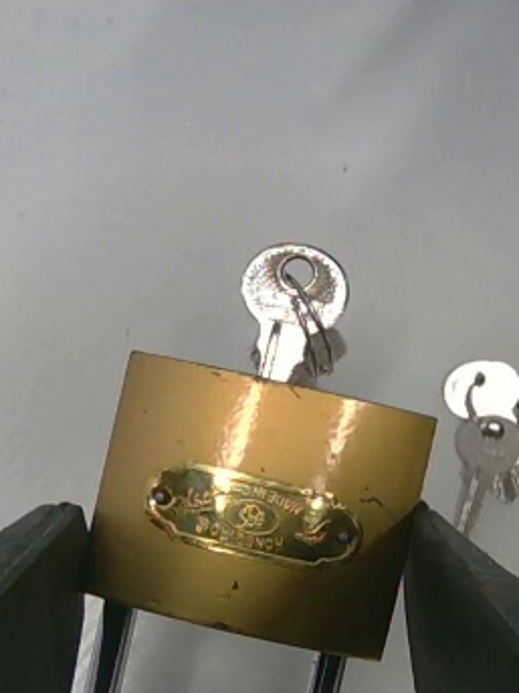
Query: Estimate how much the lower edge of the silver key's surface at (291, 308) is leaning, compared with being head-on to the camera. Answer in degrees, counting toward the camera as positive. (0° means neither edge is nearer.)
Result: 5
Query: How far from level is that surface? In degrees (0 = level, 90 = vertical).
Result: 19°
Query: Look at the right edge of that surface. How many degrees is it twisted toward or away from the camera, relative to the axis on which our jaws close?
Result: 0°
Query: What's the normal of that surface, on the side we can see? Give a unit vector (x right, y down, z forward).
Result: (-0.02, -0.04, -1.00)
